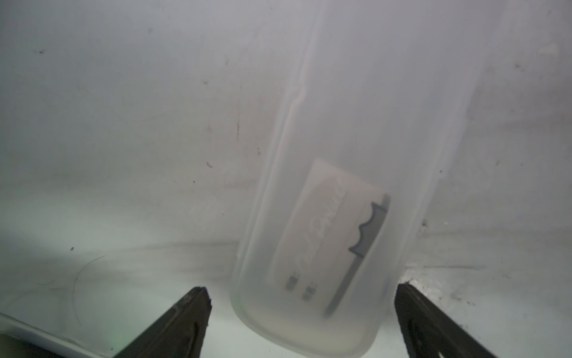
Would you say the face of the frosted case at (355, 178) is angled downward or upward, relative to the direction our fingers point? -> Upward.
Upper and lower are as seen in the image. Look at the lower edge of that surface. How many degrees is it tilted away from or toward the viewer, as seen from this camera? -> 6° away from the viewer.
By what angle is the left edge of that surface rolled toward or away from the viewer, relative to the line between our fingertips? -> 5° away from the viewer.
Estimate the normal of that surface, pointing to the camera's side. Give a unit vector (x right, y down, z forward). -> x=-0.12, y=0.10, z=-0.99
